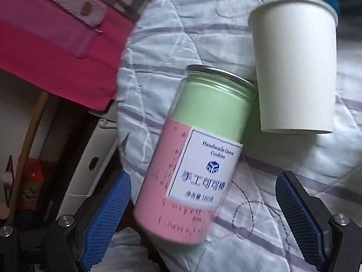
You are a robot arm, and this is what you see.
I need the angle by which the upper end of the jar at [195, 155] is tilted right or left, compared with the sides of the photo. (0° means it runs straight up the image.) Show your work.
Ends: upper [222, 69]; lower [169, 241]
Result: 17° right
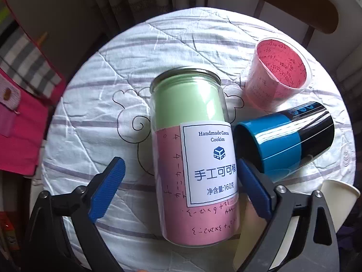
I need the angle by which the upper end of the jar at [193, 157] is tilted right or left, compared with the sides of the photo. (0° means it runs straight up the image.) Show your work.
Ends: upper [184, 67]; lower [200, 246]
Result: 5° left
